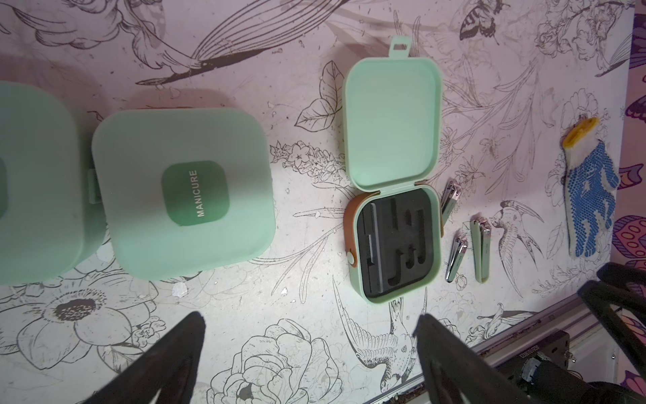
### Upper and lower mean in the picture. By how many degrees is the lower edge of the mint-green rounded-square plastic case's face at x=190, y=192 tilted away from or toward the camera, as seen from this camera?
5 deg away

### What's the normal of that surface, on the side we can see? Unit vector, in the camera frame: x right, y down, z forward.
x=0.38, y=0.13, z=-0.92

